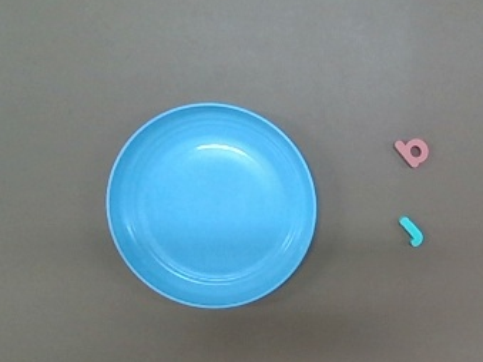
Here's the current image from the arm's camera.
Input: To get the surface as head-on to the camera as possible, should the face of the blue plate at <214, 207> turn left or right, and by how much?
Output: Turn it right by 8°.
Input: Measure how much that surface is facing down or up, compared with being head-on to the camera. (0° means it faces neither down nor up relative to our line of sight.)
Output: Down by 7°.
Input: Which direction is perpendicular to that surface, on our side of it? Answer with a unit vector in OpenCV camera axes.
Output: [-0.09, 0.08, -0.99]
